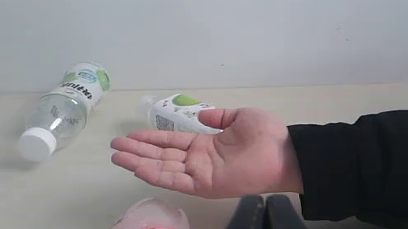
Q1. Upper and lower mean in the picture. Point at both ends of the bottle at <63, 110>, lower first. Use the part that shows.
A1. <27, 159> and <98, 64>

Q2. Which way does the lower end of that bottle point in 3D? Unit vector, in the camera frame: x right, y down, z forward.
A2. (-0.15, 0.59, -0.79)

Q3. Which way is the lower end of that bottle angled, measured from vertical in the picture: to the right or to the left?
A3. to the left

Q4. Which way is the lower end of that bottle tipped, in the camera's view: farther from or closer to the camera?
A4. closer to the camera

